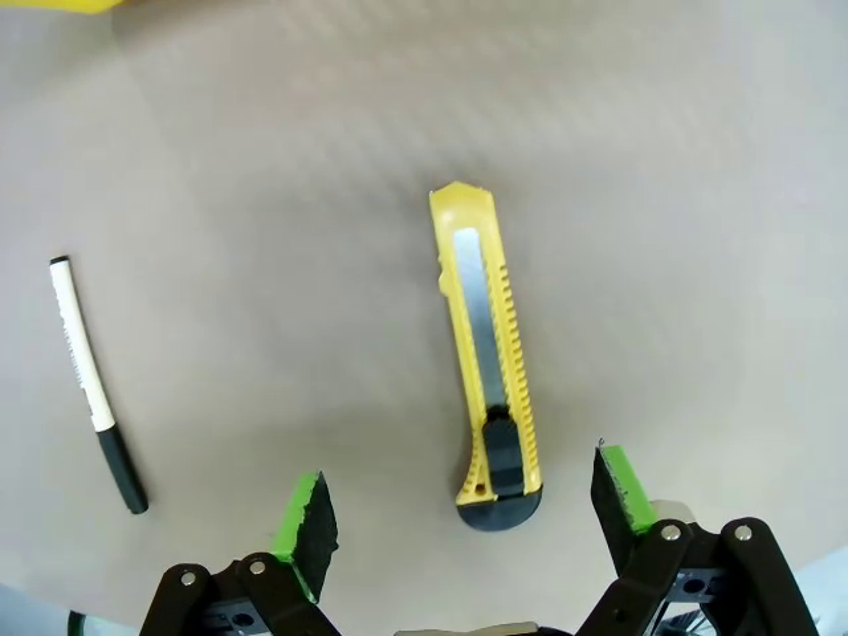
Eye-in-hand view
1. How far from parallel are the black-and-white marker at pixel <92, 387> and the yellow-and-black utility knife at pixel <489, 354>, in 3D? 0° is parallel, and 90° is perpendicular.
2 deg
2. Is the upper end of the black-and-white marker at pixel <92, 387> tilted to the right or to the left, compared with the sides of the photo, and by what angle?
to the left by 18 deg
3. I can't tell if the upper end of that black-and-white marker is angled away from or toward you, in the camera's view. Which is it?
toward me
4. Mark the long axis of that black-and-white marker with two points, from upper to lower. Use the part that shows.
<57, 257> and <141, 512>
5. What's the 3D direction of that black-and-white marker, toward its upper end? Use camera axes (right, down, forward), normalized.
(-0.18, -0.96, -0.21)
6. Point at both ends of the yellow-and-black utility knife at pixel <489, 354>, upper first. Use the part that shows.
<455, 182> and <517, 527>
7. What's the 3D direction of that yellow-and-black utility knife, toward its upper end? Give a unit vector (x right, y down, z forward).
(-0.21, -0.96, -0.19)
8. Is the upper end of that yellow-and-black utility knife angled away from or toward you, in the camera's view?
toward me
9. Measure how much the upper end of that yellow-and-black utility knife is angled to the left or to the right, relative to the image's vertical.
to the left by 10 deg
